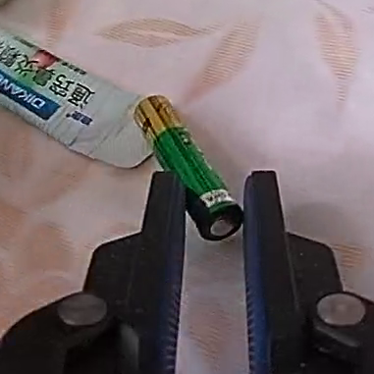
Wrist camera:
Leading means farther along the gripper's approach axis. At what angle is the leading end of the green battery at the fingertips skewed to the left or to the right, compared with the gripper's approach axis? left by 30°
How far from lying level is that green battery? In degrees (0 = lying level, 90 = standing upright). 6°
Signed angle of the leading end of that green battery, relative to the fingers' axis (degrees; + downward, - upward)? -25
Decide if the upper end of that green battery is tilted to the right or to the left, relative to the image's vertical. left
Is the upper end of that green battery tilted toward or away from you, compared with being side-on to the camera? away
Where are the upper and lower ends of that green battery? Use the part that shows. (145, 97) and (231, 234)
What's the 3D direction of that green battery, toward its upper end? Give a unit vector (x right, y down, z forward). [-0.43, -0.72, 0.54]
